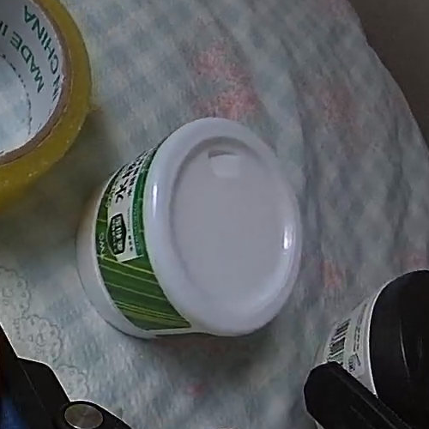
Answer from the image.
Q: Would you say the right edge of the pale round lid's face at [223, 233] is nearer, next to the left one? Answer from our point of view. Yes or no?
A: No.
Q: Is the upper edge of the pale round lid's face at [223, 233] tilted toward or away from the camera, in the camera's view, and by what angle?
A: 14° away.
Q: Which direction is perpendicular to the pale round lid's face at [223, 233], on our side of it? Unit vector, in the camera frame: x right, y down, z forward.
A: x=0.61, y=-0.22, z=-0.76
